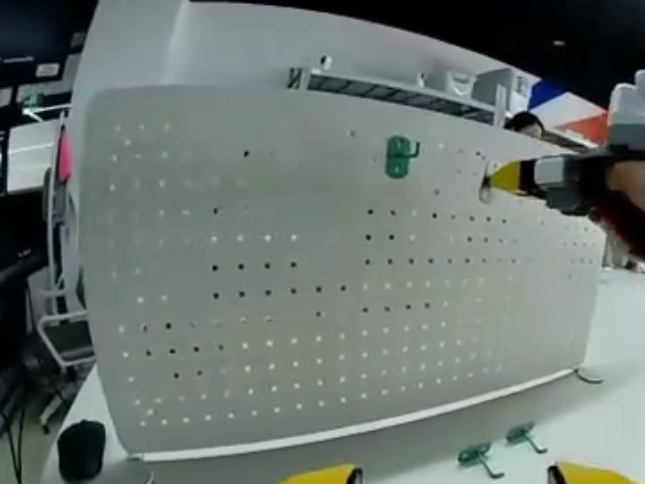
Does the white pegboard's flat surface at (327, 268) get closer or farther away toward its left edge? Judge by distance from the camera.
closer
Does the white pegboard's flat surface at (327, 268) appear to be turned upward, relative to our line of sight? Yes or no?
no
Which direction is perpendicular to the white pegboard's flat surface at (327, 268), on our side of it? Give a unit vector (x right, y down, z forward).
[0.25, 0.13, -0.96]
